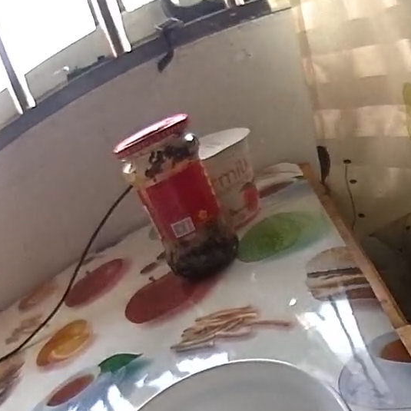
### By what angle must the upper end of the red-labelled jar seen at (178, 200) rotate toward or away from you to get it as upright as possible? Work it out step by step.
Ends: upper (146, 127); lower (213, 273)
Axis, lower to upper (right, down, forward): x=-0.41, y=-0.87, z=-0.27
Up: x=-0.41, y=-0.87, z=-0.29
Result: Turn it 1 degree toward me

